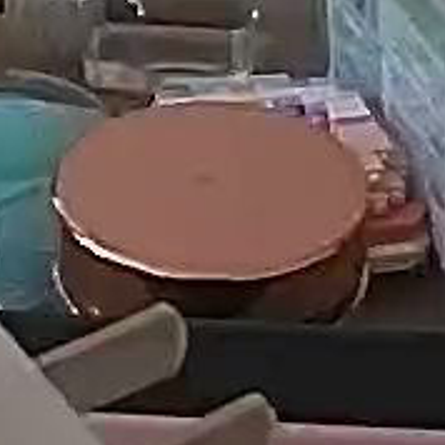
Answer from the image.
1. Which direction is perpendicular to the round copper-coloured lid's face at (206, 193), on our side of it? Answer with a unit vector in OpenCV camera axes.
[0.02, -0.80, -0.59]
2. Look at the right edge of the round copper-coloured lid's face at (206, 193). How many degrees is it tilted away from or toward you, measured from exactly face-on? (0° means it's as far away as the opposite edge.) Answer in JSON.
{"direction": "away", "degrees": 1}
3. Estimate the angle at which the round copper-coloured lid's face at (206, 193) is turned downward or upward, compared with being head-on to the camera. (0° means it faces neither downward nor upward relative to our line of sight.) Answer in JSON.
{"direction": "up", "degrees": 55}
